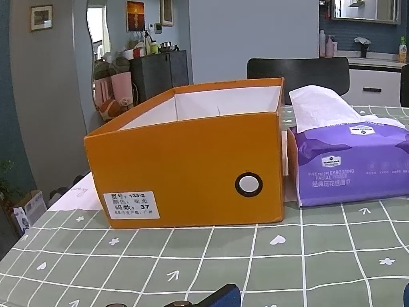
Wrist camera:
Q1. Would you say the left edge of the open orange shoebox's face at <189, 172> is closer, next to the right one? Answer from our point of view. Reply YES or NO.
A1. NO

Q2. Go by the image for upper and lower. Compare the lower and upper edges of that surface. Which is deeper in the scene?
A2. the lower edge

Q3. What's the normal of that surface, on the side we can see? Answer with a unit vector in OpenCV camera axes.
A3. x=-0.24, y=0.38, z=-0.89

